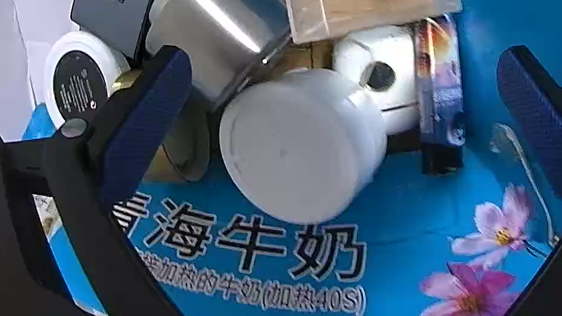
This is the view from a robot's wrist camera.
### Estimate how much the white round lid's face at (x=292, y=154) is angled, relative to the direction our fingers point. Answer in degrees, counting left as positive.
18

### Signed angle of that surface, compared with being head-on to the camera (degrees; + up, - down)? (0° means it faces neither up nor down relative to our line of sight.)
-25

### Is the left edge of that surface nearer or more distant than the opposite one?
More distant.

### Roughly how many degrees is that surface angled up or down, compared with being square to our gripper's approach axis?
Up by 23°.

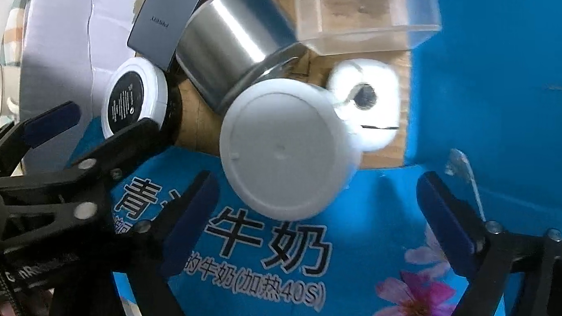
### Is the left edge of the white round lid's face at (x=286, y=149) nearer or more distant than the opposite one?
More distant.

